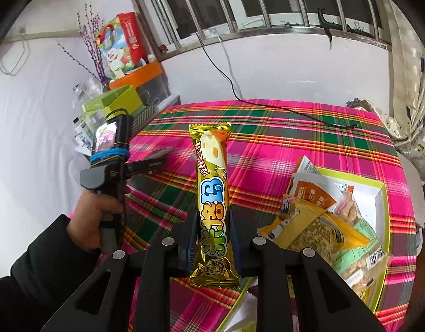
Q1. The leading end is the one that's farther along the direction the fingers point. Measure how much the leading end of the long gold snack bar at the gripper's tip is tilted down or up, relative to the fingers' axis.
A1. up by 58°

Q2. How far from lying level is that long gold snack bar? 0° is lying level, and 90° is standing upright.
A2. 28°

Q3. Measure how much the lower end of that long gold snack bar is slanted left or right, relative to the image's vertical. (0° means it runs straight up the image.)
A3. right by 2°

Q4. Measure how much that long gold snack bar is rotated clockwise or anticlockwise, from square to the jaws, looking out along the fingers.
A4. anticlockwise by 3°

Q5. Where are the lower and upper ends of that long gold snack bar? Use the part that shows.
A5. <215, 289> and <208, 123>

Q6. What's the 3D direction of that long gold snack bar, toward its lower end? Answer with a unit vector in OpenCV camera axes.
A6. (0.04, 0.95, -0.30)

